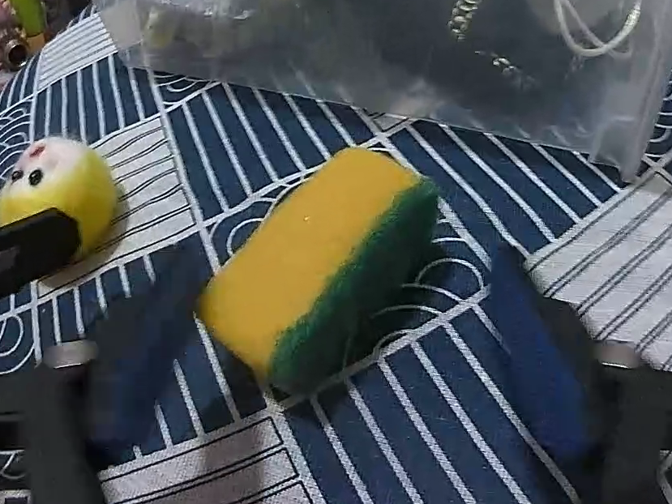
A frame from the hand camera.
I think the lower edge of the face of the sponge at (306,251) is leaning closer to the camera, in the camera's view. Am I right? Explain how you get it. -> Normal (right, down, forward): x=-0.14, y=-0.42, z=-0.89
Result: Yes
